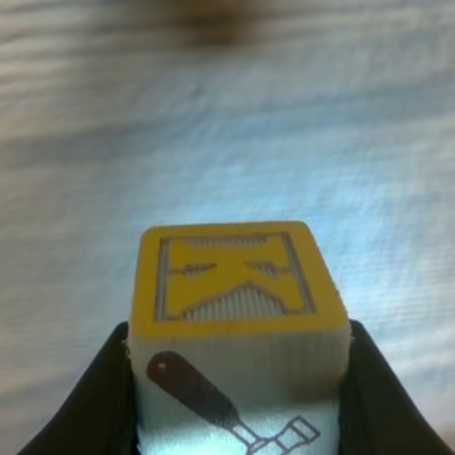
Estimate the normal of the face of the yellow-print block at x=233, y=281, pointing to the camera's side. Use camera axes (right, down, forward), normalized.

(-0.01, -0.83, -0.56)

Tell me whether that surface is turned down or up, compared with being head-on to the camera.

Up.

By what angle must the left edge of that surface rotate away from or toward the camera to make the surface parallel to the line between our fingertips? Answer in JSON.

{"turn": "toward", "degrees": 1}

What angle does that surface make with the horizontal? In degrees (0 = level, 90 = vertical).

88 degrees.

